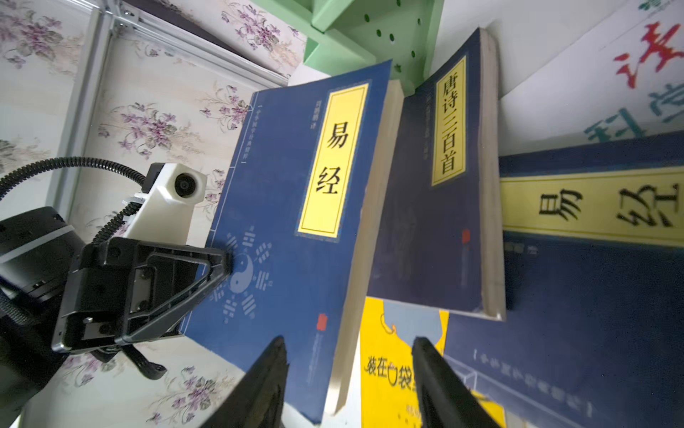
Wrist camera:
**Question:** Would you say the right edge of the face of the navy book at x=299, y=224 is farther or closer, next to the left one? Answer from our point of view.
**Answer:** Closer

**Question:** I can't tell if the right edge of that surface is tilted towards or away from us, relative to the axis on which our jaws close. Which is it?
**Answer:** Towards

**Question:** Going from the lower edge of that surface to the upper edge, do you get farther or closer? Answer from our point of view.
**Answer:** Farther

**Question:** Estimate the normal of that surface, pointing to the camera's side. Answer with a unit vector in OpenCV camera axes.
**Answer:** (-0.50, -0.27, -0.82)

